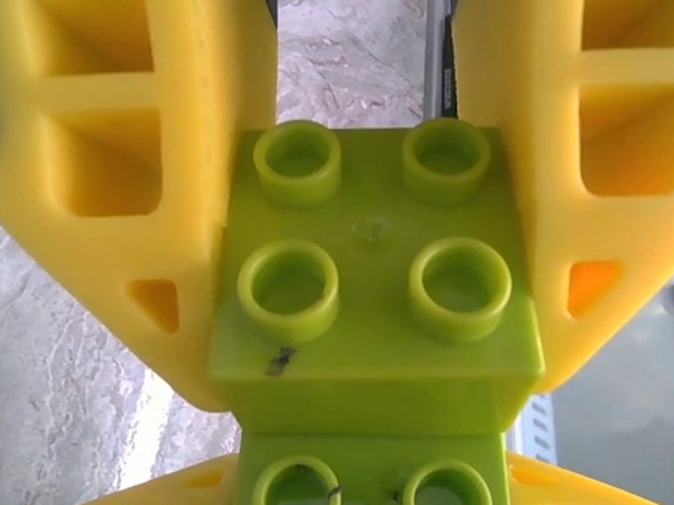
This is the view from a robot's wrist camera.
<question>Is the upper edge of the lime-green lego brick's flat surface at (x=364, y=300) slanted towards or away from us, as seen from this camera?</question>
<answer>Away.</answer>
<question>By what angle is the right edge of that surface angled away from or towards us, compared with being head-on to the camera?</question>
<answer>2° towards.</answer>
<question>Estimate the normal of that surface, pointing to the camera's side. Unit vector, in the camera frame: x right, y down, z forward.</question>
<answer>[-0.08, -0.48, -0.87]</answer>
